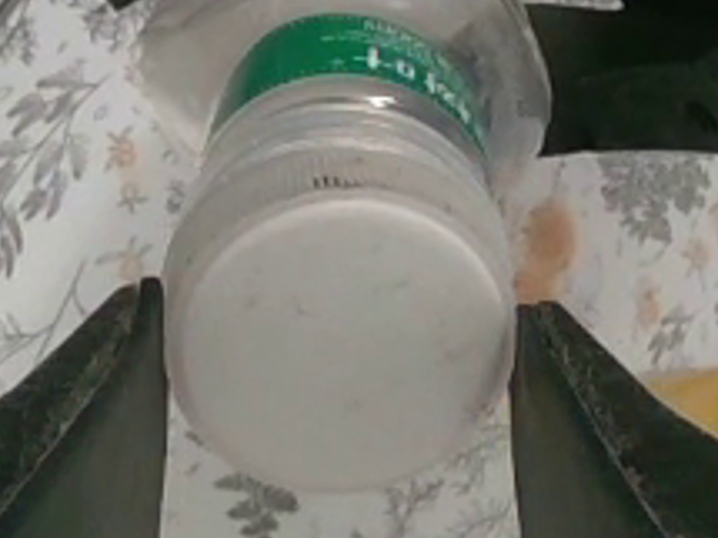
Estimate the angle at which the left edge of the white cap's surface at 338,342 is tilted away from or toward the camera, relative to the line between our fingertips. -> 2 degrees toward the camera.
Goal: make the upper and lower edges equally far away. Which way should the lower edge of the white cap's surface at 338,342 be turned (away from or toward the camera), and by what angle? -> Turn it 30 degrees toward the camera.
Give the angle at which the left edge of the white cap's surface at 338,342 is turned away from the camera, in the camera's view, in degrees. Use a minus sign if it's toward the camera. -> -1
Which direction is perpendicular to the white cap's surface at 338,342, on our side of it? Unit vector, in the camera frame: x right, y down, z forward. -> x=0.03, y=0.44, z=-0.90
